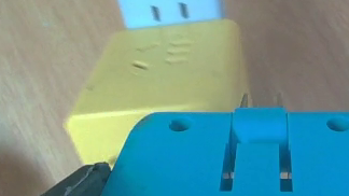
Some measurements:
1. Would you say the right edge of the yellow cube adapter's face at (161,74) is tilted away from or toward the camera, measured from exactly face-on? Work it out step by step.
Normal (right, down, forward): [-0.25, -0.75, -0.62]
Result: Toward.
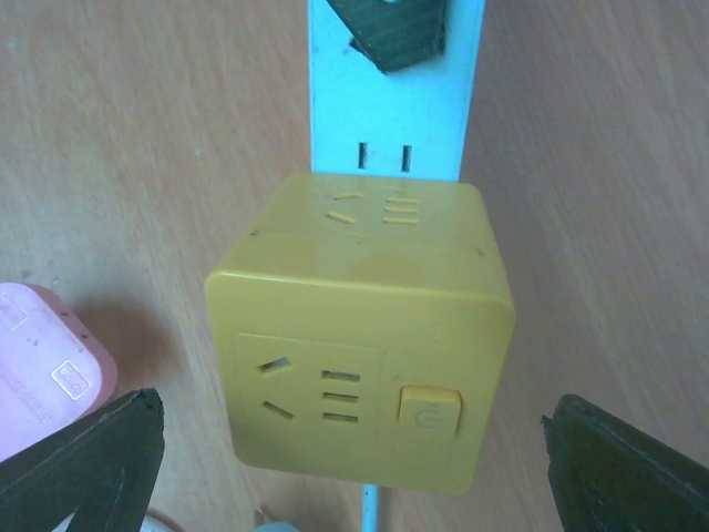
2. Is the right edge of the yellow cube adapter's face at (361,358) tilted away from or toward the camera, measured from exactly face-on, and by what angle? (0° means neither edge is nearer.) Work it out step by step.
Normal (right, down, forward): [-0.10, 0.48, -0.87]
Result: Toward by 7°.
